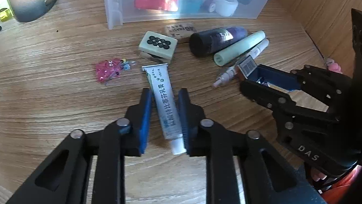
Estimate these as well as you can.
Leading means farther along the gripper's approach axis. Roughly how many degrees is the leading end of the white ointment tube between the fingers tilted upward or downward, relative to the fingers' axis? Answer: Up by 39°.
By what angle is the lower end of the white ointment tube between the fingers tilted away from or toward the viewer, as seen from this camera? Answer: Toward by 16°.
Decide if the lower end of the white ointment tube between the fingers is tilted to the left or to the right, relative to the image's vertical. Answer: Right.
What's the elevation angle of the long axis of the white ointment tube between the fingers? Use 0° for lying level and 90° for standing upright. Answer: 2°.
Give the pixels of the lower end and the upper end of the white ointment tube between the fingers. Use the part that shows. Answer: (178, 155) and (155, 63)
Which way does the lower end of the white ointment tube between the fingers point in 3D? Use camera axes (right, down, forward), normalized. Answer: (0.27, 0.92, -0.27)
